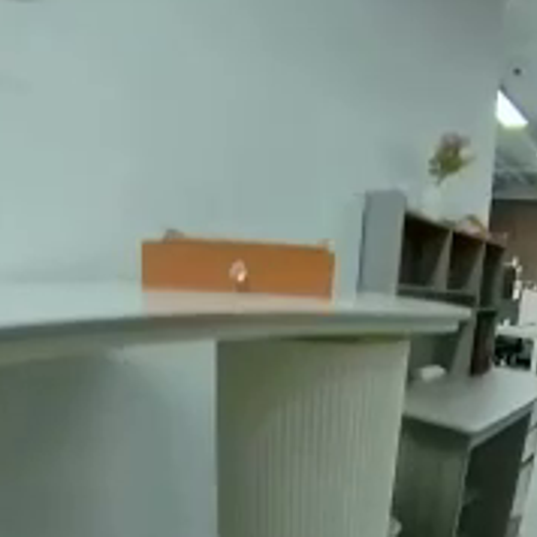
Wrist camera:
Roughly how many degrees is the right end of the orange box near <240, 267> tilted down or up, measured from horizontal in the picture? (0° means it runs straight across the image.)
4° down.
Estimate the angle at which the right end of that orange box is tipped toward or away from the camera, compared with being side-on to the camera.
4° toward the camera.
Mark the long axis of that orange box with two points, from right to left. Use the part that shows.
<334, 274> and <142, 261>
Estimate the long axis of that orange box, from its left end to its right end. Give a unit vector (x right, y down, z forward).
[1.00, 0.07, -0.02]
